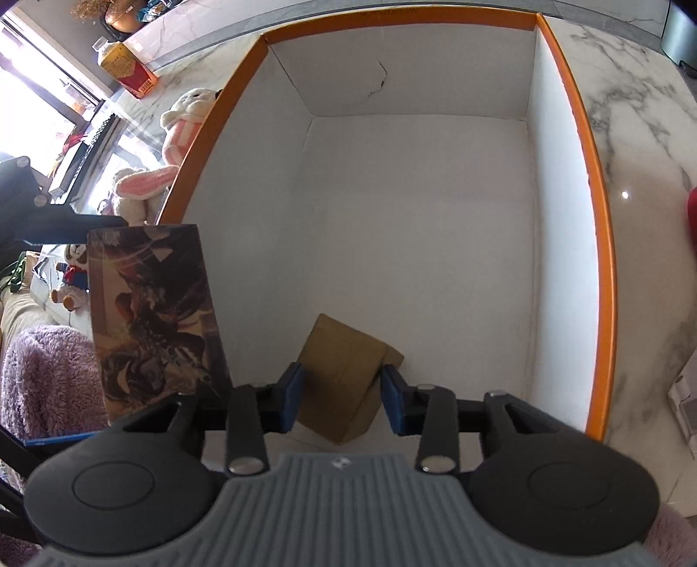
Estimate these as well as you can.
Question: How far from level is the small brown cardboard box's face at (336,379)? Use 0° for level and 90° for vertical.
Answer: 1°

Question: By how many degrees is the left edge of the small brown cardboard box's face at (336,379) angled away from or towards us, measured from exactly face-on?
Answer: away by 19°

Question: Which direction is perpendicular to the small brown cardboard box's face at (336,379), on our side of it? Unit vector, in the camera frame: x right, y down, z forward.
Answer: x=-0.30, y=-0.28, z=-0.91

